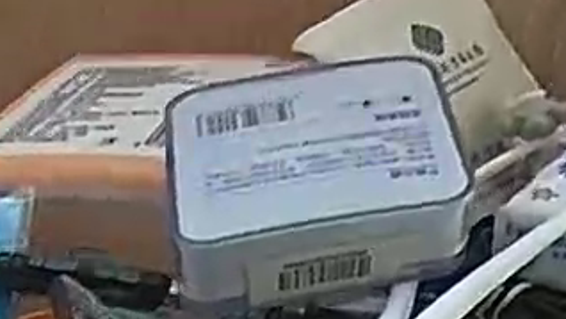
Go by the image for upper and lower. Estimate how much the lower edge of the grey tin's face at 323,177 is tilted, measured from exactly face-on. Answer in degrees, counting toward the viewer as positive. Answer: 51
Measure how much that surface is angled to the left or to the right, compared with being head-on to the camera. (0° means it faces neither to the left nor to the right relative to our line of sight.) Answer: to the left by 2 deg
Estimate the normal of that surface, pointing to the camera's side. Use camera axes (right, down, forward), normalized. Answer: x=-0.06, y=-0.79, z=-0.61
